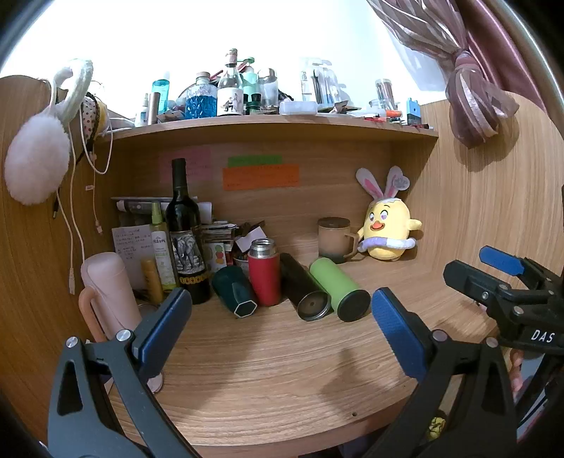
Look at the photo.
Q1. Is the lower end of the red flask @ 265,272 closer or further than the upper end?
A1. Further.

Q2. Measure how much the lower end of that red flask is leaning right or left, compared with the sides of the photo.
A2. 8° right.

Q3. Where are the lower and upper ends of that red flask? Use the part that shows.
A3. 270,305 and 260,238

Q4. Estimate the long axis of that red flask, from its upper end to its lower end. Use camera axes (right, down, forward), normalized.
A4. [0.11, 0.98, 0.18]

